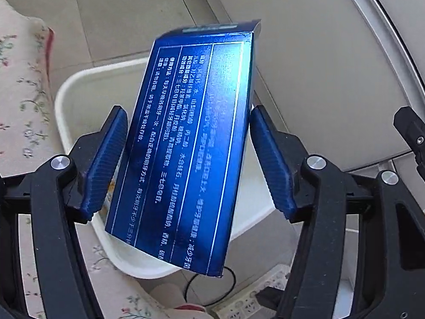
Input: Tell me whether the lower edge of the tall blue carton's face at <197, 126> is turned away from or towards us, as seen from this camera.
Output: Towards us.
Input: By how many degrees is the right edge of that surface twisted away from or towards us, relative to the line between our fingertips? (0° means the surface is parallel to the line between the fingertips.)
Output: 22 degrees towards us.
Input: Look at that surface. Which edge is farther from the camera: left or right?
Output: The left edge.
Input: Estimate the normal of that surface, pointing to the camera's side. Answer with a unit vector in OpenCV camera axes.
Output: [-0.30, -0.21, -0.93]
